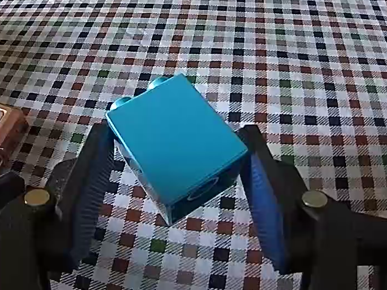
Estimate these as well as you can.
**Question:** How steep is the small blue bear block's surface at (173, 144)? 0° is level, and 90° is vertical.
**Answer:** 8 deg

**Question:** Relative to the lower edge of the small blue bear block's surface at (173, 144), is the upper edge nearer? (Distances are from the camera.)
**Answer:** no

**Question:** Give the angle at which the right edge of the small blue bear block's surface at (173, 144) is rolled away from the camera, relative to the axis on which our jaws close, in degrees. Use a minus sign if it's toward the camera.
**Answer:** -2

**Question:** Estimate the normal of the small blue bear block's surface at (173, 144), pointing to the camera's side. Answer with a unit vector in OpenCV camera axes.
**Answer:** [0.02, -0.42, -0.91]

